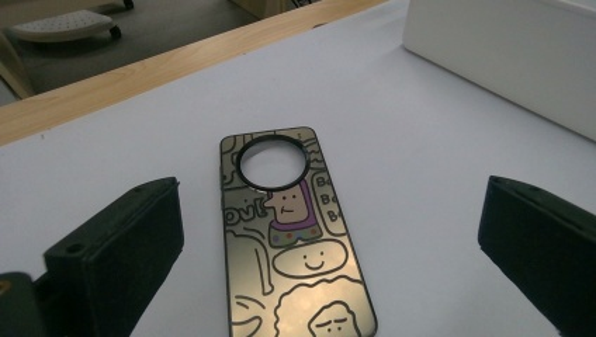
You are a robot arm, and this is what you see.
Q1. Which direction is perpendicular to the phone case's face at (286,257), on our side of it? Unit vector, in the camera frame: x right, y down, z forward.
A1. (0.00, -0.63, -0.78)

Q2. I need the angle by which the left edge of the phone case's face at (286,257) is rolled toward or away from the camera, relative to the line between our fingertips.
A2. 0°

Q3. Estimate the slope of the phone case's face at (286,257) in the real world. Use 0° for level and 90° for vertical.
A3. 1°

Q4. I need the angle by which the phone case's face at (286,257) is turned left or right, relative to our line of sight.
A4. 2° left

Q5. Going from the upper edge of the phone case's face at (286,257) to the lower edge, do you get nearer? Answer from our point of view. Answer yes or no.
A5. yes

